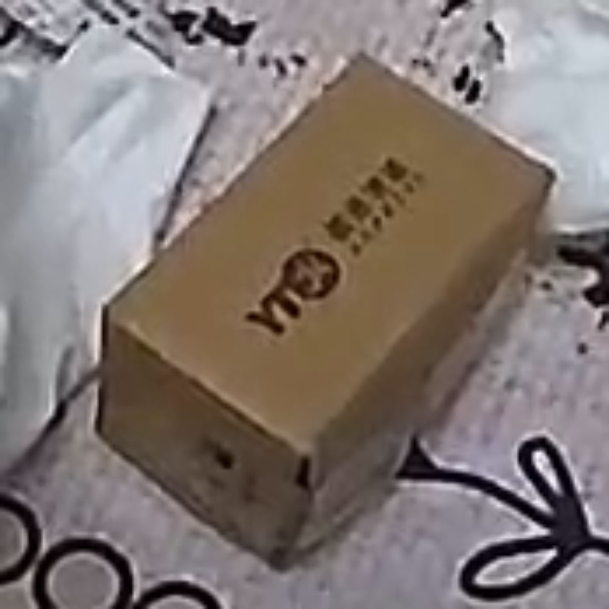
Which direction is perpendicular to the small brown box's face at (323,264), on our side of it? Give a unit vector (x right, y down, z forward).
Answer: x=0.13, y=-0.48, z=-0.87
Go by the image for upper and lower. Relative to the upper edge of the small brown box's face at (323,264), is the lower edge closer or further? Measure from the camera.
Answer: closer
